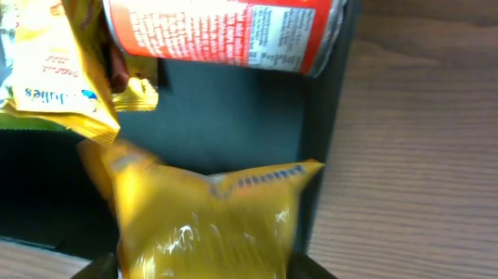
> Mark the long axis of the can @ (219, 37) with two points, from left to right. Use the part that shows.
(105, 33) and (337, 42)
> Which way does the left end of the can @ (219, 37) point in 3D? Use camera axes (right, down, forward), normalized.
x=-0.99, y=-0.10, z=0.02
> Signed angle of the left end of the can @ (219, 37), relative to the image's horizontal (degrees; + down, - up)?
-2
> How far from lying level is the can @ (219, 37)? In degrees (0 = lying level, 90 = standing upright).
0 degrees
